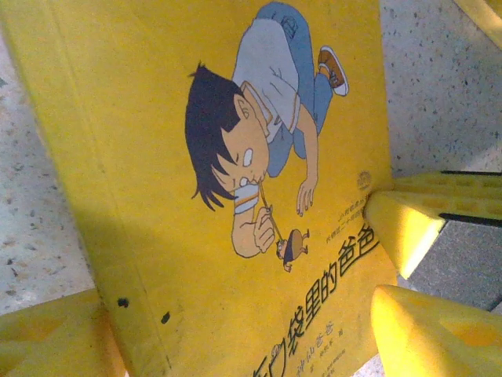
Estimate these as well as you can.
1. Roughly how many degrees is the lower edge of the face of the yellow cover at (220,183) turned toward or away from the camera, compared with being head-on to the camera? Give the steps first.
Normal (right, down, forward): (0.69, 0.07, -0.72)
Result: 4 degrees away.
